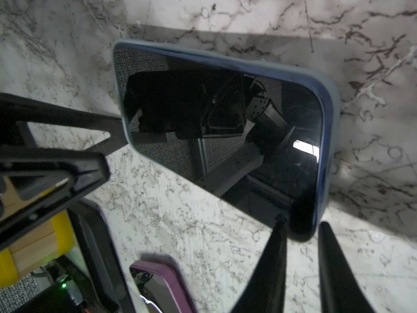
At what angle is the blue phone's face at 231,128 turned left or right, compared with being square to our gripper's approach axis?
left by 25°

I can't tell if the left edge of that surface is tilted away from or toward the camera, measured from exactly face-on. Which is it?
away from the camera

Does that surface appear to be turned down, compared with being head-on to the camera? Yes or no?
yes

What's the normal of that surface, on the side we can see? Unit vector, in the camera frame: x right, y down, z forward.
[-0.72, 0.37, -0.59]

